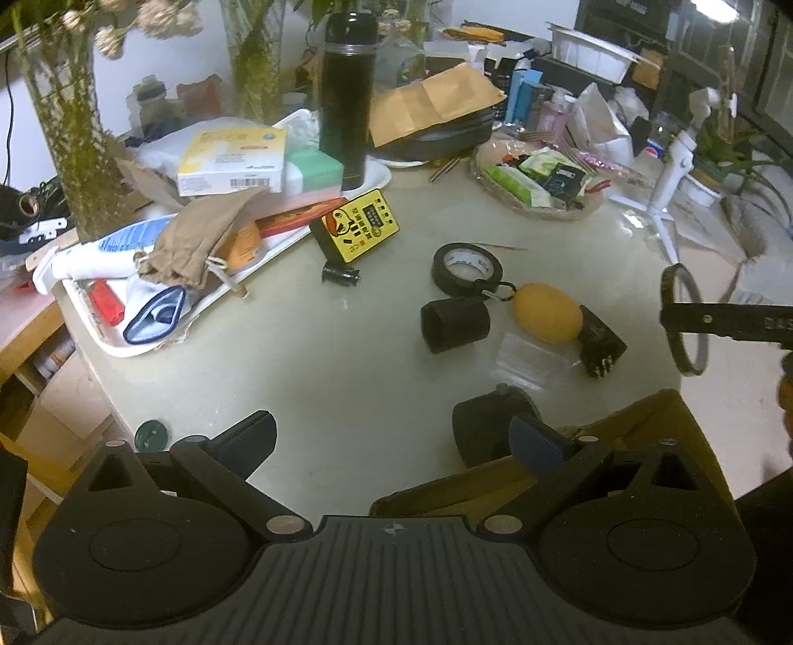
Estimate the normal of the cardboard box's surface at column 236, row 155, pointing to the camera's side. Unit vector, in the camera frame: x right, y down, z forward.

[0.24, -0.56, -0.80]

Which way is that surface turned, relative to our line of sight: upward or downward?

Upward.

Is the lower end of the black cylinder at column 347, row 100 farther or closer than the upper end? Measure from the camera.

Farther.

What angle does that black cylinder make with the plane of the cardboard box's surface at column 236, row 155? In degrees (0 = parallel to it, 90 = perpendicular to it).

78 degrees.

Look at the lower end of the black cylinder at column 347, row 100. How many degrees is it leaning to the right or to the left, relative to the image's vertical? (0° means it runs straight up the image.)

0 degrees.

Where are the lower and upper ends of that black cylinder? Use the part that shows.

column 347, row 190 and column 348, row 12

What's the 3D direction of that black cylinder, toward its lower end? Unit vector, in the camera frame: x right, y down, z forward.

[-0.06, 0.65, 0.75]

